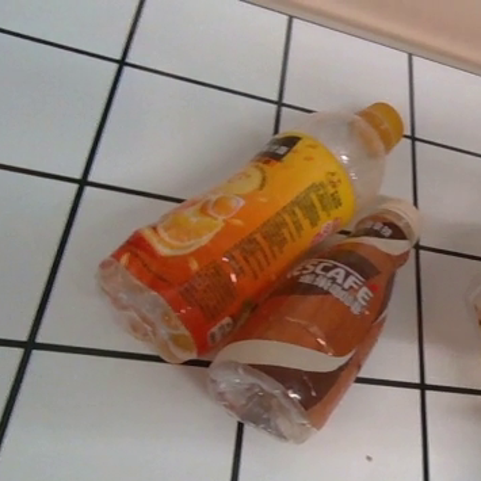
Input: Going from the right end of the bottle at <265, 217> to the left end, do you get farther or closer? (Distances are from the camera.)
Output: closer
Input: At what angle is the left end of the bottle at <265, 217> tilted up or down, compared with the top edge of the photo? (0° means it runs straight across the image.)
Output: 39° down
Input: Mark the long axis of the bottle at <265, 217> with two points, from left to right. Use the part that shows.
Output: <128, 328> and <396, 112>
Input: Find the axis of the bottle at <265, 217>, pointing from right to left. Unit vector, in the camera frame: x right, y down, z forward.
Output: x=-0.67, y=0.57, z=-0.48
